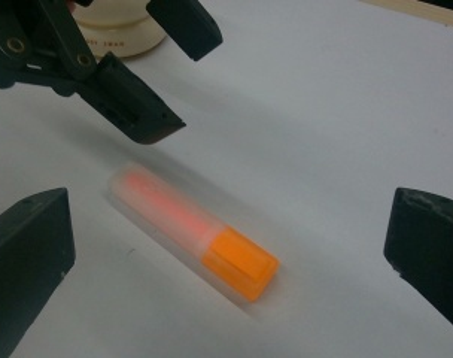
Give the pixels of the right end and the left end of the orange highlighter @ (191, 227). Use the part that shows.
(267, 285) and (118, 171)
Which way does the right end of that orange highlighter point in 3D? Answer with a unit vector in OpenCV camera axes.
(0.77, 0.48, -0.42)
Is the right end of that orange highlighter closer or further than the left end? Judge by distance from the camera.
Closer
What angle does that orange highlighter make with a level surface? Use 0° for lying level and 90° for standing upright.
6°
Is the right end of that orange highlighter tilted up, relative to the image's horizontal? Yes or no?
No
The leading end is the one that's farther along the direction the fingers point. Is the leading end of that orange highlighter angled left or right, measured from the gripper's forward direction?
Left
